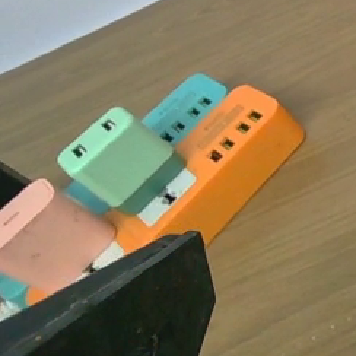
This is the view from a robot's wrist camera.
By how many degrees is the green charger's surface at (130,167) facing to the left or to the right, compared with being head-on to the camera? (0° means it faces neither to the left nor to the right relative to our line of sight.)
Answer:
19° right
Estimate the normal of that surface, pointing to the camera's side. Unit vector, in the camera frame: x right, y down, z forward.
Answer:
(0.37, 0.38, -0.85)
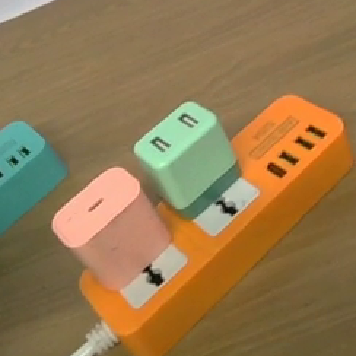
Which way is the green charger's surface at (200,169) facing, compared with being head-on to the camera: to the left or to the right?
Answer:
Right
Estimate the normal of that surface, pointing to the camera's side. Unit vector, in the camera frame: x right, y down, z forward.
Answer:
(0.54, 0.42, -0.72)
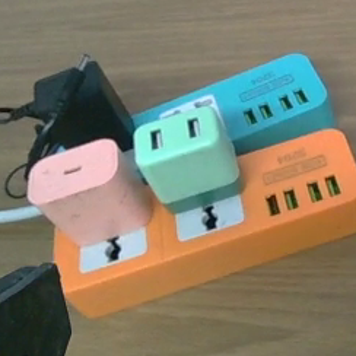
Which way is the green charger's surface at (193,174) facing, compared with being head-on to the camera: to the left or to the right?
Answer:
Right
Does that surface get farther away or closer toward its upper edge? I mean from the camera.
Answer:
Closer
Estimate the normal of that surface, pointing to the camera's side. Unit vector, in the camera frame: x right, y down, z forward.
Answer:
(0.10, 0.76, -0.64)
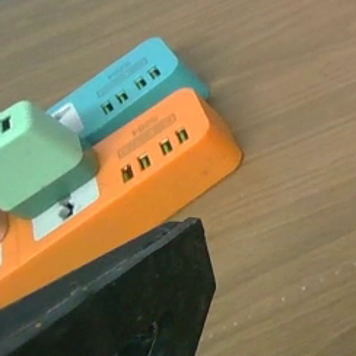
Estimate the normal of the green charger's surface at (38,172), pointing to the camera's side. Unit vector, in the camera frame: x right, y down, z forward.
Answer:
(0.26, 0.60, -0.75)
